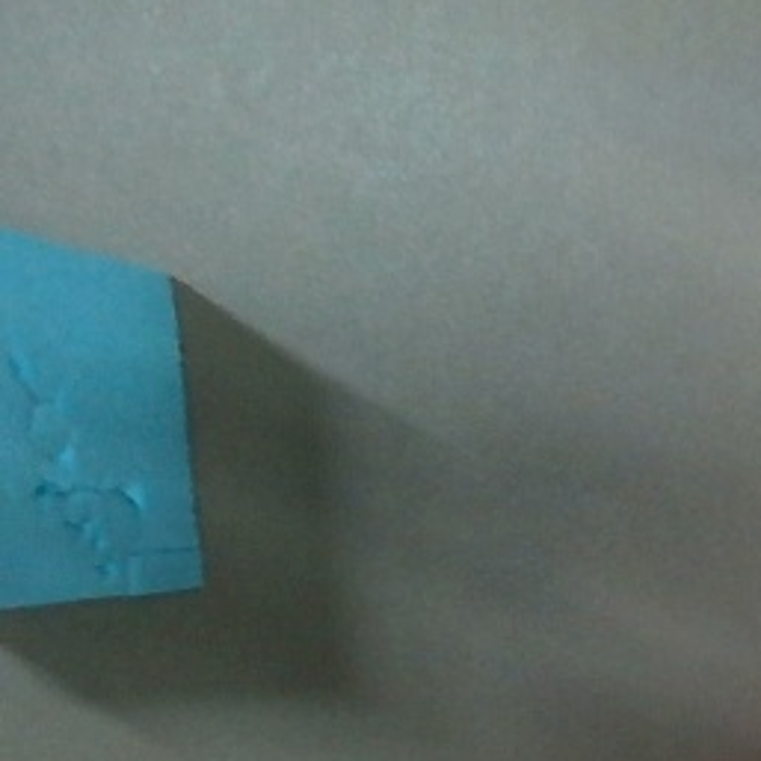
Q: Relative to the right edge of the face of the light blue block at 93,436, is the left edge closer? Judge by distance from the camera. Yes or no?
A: Yes
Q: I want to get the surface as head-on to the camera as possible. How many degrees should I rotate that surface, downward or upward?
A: Turn it down by 7°
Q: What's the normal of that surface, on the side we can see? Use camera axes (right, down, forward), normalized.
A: x=0.87, y=-0.08, z=-0.49
